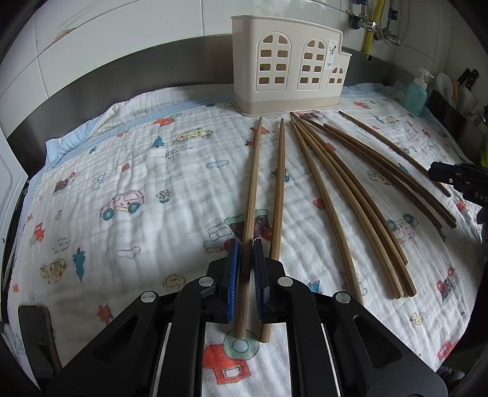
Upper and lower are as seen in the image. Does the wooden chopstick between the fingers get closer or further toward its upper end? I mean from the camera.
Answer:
Further.
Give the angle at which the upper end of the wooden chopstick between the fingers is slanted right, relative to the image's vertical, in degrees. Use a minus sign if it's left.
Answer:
5
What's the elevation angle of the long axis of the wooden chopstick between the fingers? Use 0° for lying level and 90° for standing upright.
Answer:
0°.
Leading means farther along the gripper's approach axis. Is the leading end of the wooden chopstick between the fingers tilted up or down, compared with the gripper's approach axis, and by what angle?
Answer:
37° up.
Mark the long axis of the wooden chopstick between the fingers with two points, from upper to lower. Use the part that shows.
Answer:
(258, 117) and (237, 338)
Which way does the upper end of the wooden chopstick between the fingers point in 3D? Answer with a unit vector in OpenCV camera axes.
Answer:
[0.10, -0.79, 0.60]
